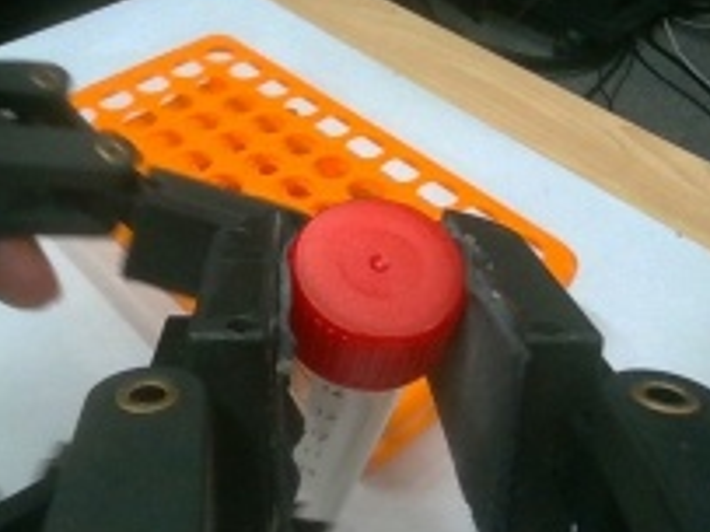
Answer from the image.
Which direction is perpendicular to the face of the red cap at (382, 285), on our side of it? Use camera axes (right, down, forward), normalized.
[0.10, -0.63, -0.77]
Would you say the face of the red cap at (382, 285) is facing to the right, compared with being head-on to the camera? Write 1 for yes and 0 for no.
1
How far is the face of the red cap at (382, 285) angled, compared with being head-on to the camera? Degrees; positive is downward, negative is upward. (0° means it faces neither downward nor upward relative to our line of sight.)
-38
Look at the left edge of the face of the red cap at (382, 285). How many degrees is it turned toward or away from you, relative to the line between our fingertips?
Toward me by 1 degree.
